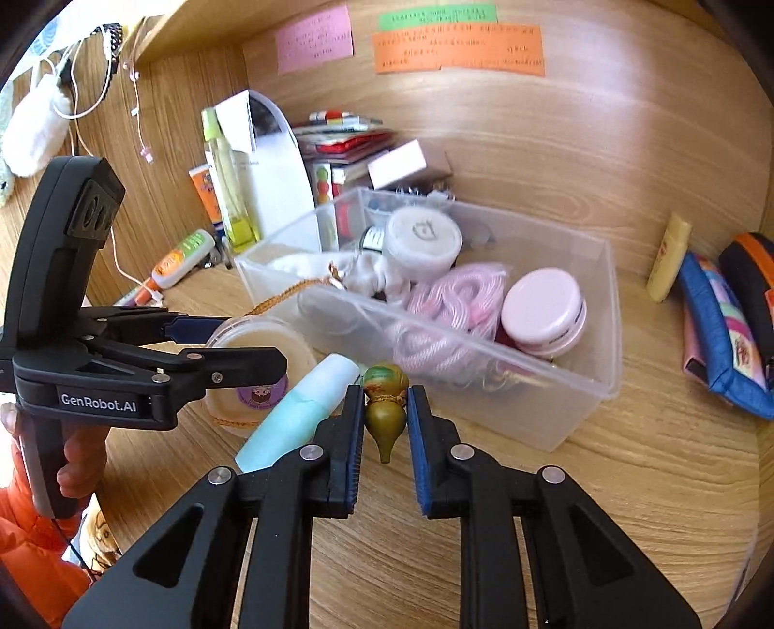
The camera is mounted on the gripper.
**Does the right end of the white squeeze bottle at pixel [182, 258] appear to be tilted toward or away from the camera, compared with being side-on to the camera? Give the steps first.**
Ends: right [210, 233]; left [156, 285]
Axis, left to right (right, down, forward): (0.52, -0.71, 0.48)
Result: Away from the camera.

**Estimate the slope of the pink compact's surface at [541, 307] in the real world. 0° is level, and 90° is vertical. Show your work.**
Normal (right, down, forward): (-0.62, -0.58, -0.53)
Up: (-0.09, -0.75, -0.66)
Result: 33 degrees.

